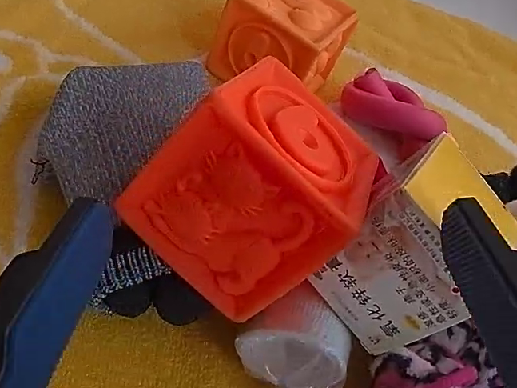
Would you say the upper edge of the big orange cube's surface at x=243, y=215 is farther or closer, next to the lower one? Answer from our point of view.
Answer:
closer
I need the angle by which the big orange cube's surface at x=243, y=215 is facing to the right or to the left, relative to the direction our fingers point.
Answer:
15° left
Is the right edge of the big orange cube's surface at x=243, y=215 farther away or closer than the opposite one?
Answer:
closer
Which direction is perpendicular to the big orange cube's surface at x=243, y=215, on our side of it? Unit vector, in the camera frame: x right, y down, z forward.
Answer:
(-0.28, 0.46, -0.84)
